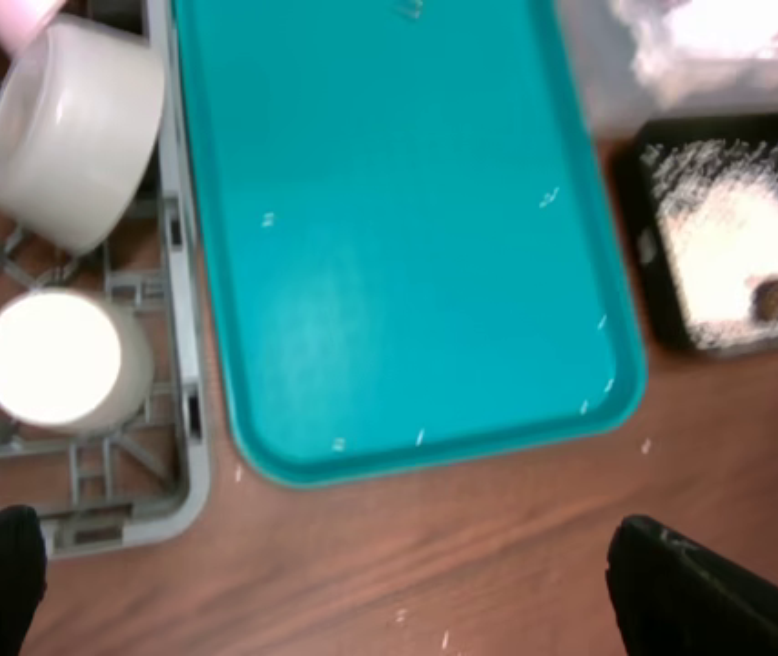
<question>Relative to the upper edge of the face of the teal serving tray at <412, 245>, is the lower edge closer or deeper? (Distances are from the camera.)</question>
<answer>Closer</answer>
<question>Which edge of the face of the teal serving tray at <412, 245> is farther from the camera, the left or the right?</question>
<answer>Right</answer>
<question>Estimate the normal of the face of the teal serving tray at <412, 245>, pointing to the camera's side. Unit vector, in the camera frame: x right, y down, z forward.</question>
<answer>(0.30, -0.19, -0.93)</answer>
